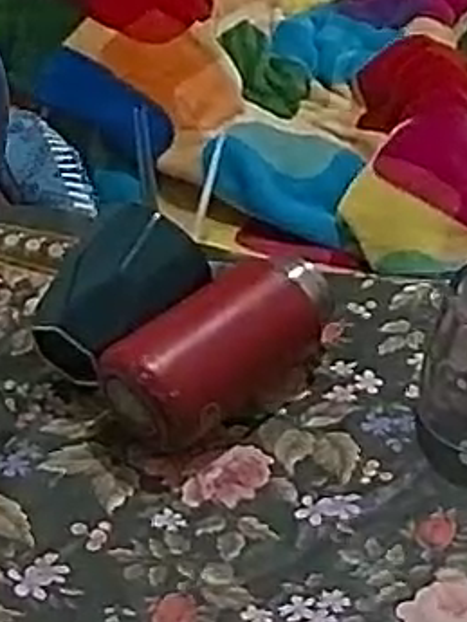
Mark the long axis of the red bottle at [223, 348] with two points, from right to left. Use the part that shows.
[322, 271] and [122, 422]

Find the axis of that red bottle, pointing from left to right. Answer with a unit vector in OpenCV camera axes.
x=0.67, y=-0.52, z=0.53

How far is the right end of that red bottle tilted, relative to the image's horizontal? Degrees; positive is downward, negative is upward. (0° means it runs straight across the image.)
-37

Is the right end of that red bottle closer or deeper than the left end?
deeper

